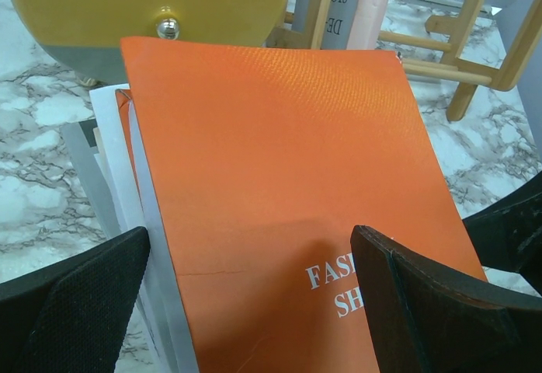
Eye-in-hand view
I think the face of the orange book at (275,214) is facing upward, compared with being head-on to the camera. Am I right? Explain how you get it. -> Normal (right, down, forward): x=0.41, y=-0.29, z=-0.86
Result: Yes.
